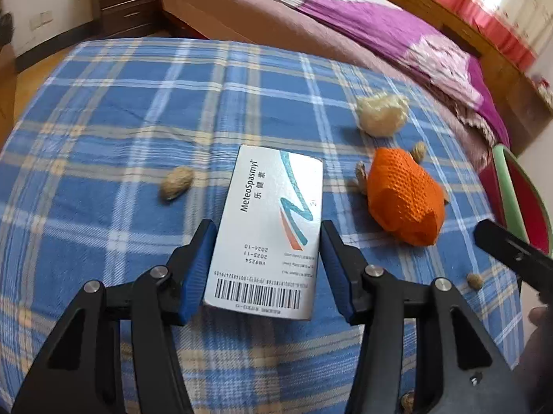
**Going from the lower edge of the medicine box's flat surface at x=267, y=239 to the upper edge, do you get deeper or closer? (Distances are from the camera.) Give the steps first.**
Normal (right, down, forward): [0.15, -0.40, -0.91]
Result: deeper

